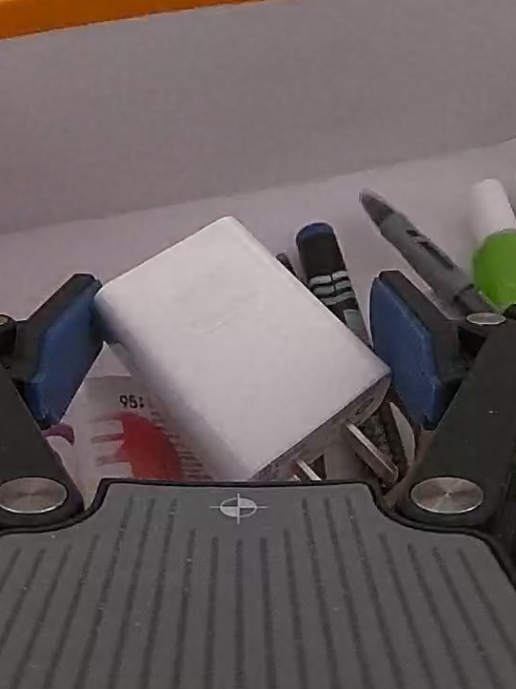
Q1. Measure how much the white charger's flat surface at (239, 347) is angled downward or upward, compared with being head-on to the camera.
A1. 27 deg upward

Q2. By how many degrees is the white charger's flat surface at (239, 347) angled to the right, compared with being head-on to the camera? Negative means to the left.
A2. -2

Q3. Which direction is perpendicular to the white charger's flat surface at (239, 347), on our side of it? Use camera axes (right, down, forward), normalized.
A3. (0.00, -0.46, -0.89)

